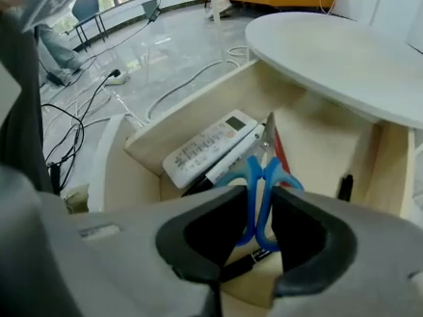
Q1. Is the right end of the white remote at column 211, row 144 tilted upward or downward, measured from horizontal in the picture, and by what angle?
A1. 38 degrees up

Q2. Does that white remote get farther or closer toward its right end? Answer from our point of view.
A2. Farther

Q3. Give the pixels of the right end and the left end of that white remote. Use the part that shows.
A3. column 251, row 114 and column 169, row 178

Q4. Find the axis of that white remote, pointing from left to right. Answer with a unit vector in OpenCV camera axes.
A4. x=0.76, y=-0.63, z=0.15

